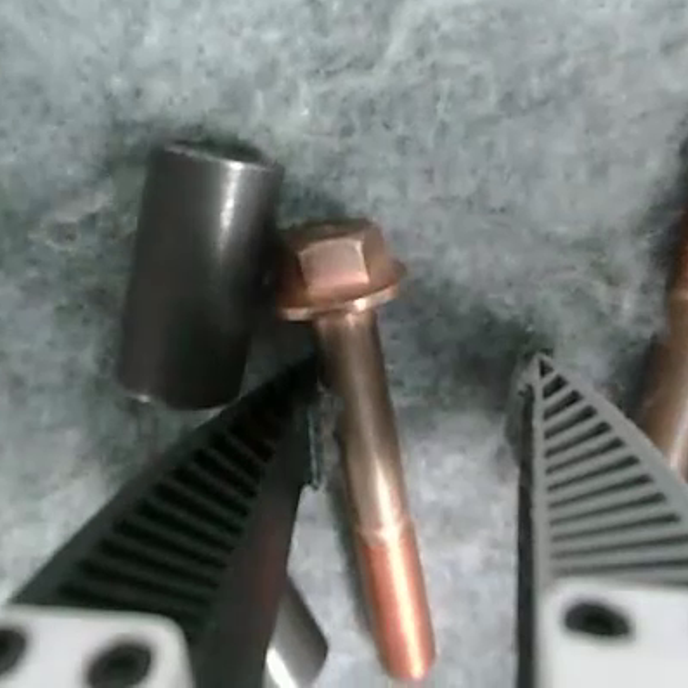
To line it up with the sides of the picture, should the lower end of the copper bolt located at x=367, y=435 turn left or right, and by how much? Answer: turn it 10 degrees left
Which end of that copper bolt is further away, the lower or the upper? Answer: lower
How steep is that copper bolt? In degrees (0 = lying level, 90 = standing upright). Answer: 6 degrees
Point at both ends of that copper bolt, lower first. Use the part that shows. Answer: x=410, y=680 and x=328, y=220
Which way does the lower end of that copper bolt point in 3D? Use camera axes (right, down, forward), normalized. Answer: [0.17, 0.92, 0.36]
